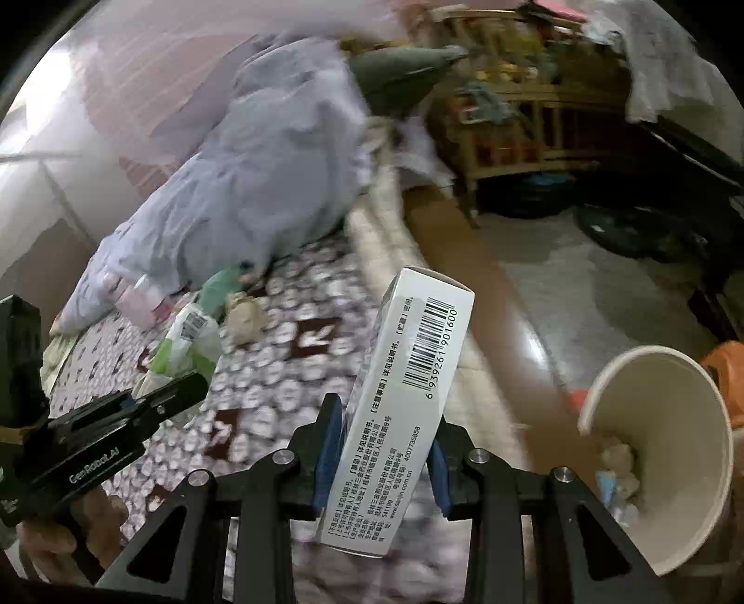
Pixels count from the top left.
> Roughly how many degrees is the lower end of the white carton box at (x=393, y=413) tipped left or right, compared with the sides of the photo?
Left by 17 deg
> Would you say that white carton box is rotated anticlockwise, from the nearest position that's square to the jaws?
No
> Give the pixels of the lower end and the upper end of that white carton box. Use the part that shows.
(x=348, y=551) and (x=432, y=271)
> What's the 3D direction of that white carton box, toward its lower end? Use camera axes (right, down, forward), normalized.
[-0.28, 0.94, -0.21]
